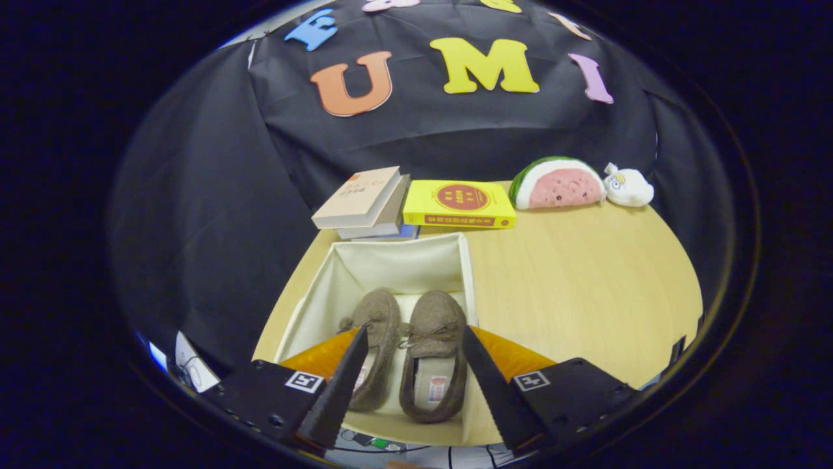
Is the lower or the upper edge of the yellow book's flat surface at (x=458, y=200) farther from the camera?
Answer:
the upper edge
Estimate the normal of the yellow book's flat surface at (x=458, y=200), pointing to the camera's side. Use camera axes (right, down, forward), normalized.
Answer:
x=-0.05, y=-0.71, z=-0.70
